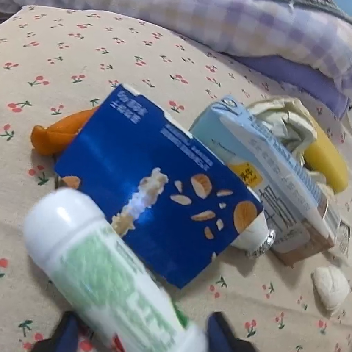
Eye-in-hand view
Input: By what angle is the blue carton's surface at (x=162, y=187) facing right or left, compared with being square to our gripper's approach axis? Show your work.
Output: Normal (right, down, forward): (-0.07, 0.01, -1.00)
Fingers: (-0.14, 0.03, 0.99)
Result: left by 12°
